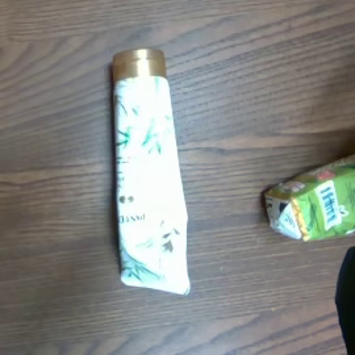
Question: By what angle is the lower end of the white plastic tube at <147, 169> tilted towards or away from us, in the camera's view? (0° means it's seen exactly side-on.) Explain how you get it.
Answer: Ends: lower <160, 295>; upper <135, 50>
Axis, upper to lower (right, down, forward): (0.10, 0.99, -0.01)
Result: towards by 2°

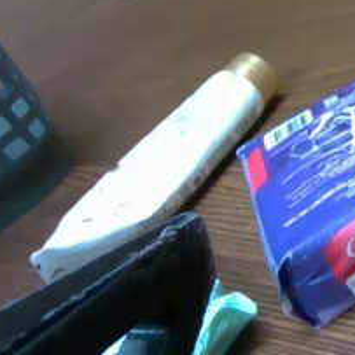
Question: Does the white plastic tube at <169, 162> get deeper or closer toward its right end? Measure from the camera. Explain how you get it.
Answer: Ends: right <269, 66>; left <46, 281>
Axis, left to right (right, down, forward): (0.63, -0.70, 0.34)
Result: deeper

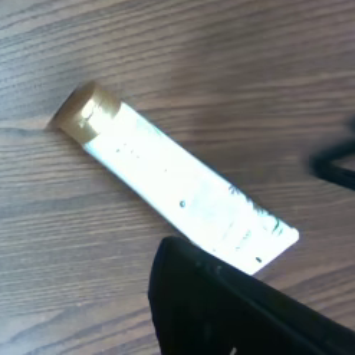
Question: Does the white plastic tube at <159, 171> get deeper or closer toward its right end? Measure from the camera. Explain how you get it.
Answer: Ends: right <271, 263>; left <69, 98>
Axis, left to right (right, down, forward): (0.68, 0.62, 0.40)
Result: deeper

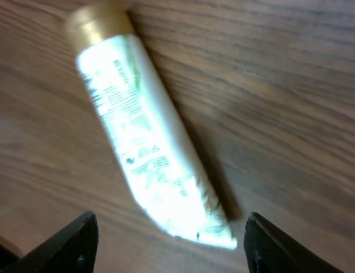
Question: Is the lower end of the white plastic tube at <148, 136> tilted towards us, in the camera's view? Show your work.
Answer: Ends: lower <209, 261>; upper <86, 7>
Axis, upper to lower (right, down, forward): (0.41, 0.88, 0.23)
Result: no

